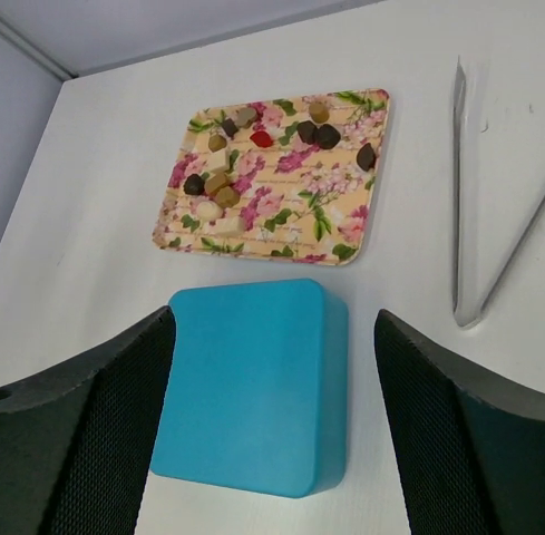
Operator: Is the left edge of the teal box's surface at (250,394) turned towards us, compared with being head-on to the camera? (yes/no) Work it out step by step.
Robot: Normal (right, down, forward): x=-0.46, y=-0.33, z=-0.83
Result: no
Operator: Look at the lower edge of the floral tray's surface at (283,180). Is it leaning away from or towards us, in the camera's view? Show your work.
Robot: Normal (right, down, forward): x=-0.48, y=-0.31, z=-0.82
Result: towards
